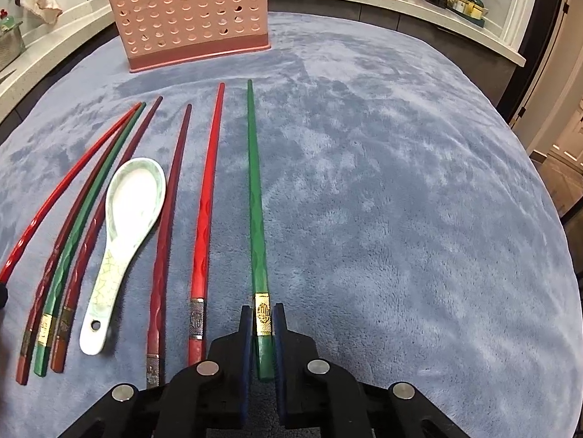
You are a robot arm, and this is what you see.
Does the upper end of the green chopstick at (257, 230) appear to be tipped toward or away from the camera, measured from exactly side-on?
Away.

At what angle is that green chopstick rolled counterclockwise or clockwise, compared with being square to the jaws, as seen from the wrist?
Counterclockwise by 5°.

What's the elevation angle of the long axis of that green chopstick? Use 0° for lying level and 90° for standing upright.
1°.

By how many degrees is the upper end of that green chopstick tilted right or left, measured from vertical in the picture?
Left by 3°.

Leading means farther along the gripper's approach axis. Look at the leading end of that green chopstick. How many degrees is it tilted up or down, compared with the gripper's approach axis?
Up by 46°.

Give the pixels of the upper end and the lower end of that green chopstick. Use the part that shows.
(249, 80) and (266, 381)

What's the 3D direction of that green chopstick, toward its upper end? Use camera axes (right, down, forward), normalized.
[-0.11, -0.82, 0.56]

